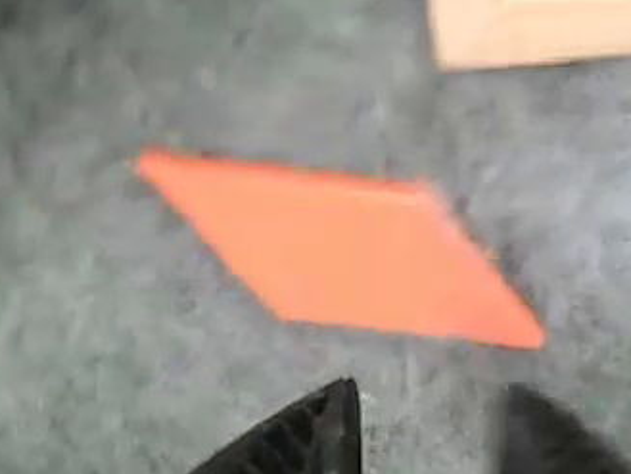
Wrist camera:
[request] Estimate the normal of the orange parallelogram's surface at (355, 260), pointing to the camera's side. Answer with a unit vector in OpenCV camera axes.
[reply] x=-0.12, y=0.41, z=-0.91
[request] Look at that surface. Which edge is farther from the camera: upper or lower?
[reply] the lower edge
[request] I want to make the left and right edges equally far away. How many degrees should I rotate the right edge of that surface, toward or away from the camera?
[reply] turn it 5° away from the camera
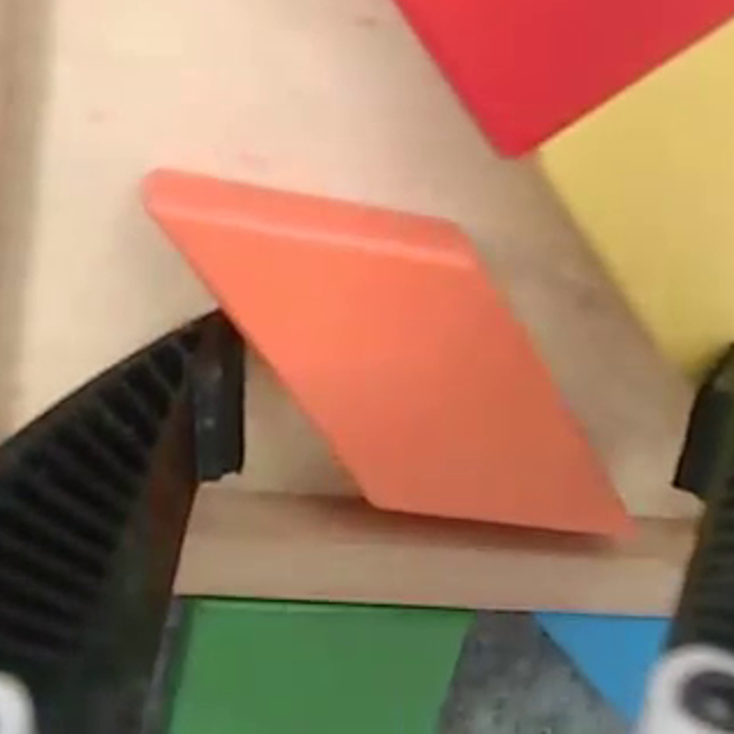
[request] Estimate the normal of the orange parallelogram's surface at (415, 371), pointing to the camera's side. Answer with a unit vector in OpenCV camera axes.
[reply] x=0.17, y=0.55, z=-0.82
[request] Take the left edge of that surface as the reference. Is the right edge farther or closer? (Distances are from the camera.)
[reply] farther
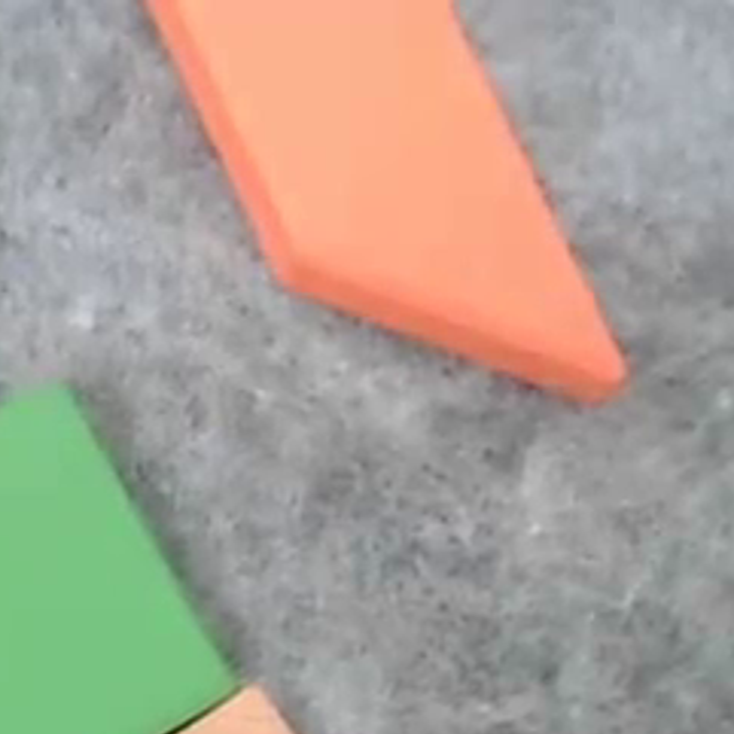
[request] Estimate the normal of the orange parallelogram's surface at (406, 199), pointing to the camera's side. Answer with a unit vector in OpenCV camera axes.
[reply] x=0.25, y=-0.33, z=-0.91
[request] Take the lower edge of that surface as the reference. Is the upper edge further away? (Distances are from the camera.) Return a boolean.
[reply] true
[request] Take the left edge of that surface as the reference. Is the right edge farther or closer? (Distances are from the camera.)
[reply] farther
